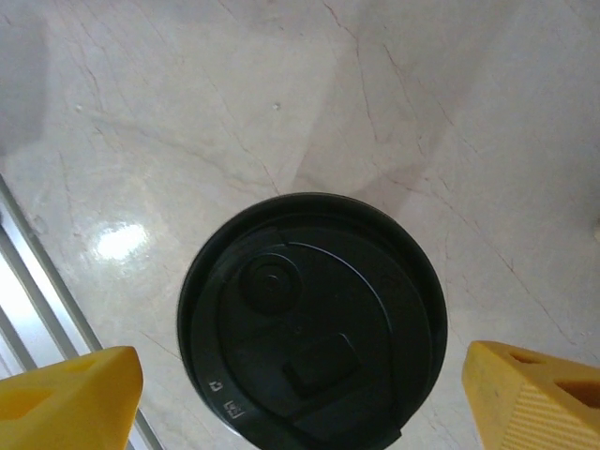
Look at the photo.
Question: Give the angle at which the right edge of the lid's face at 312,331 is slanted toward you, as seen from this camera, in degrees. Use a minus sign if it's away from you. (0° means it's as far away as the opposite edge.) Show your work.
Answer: Normal (right, down, forward): x=-0.05, y=0.06, z=-1.00
Result: 1

